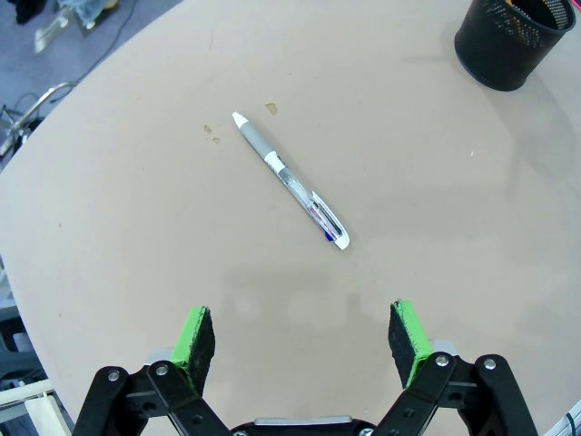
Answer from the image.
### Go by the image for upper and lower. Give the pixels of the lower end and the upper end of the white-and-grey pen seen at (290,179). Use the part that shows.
(347,246) and (232,114)

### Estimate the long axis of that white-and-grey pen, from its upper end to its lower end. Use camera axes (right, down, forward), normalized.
[0.63, 0.75, -0.20]

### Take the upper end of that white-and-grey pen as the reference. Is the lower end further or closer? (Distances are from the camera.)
closer

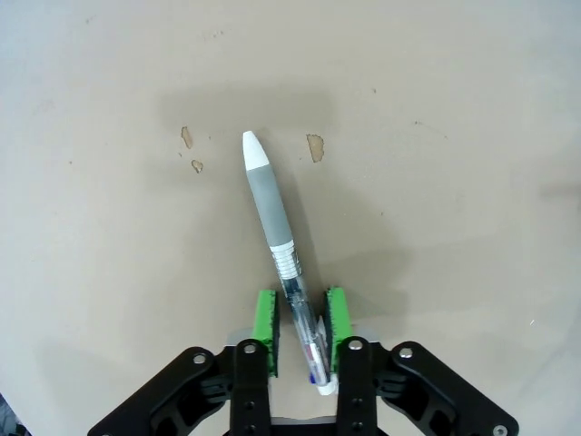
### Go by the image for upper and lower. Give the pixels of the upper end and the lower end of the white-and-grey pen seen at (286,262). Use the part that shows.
(247,131) and (327,393)

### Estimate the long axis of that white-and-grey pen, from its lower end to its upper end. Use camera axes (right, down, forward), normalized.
[-0.27, -0.94, -0.20]

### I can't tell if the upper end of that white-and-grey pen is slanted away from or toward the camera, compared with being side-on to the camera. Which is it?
toward

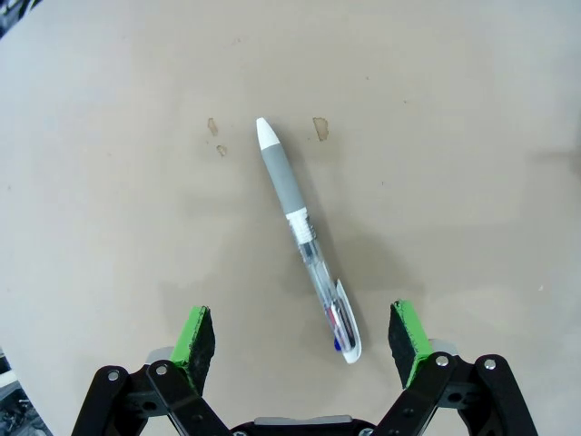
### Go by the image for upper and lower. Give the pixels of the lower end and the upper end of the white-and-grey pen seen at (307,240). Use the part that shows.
(355,361) and (257,119)

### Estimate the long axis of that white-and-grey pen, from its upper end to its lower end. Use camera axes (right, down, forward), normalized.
[0.38, 0.92, 0.09]

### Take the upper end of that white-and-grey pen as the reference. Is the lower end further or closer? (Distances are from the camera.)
further

